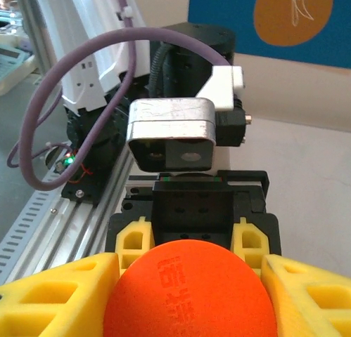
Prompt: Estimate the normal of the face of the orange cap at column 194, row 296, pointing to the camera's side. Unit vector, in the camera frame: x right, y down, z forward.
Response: [-0.07, -0.46, -0.89]

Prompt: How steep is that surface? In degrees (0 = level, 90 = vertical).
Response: 18°

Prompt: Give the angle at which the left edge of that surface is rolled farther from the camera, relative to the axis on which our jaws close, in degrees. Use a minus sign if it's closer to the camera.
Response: 2

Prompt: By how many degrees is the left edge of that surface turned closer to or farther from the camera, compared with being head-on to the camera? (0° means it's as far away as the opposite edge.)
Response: 1° farther

